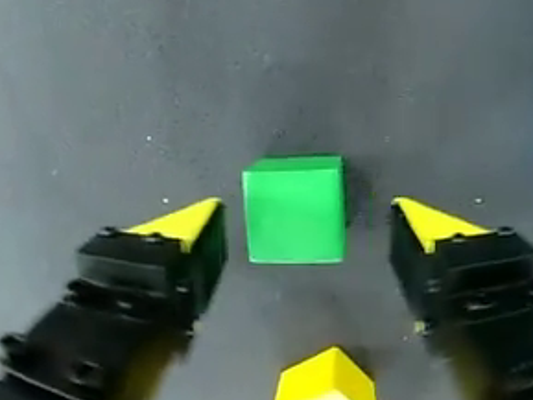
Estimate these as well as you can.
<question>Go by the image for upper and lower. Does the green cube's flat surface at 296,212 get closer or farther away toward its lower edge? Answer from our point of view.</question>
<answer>Farther away</answer>
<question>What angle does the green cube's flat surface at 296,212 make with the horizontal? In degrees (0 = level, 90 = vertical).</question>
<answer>2 degrees</answer>
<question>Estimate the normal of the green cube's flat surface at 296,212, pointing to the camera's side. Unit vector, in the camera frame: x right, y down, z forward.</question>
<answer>(-0.17, 0.26, -0.95)</answer>
